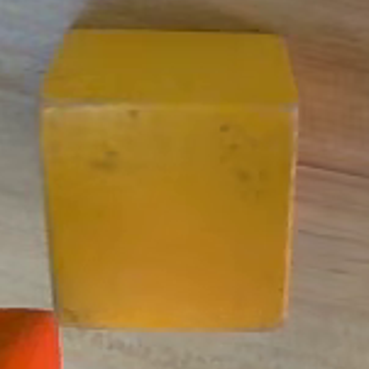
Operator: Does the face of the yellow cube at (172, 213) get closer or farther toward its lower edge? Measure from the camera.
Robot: Farther.
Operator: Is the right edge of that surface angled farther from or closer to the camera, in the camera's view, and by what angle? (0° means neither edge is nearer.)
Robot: 3° closer.
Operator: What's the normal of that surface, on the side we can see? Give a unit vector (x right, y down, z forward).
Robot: x=-0.04, y=0.41, z=-0.91
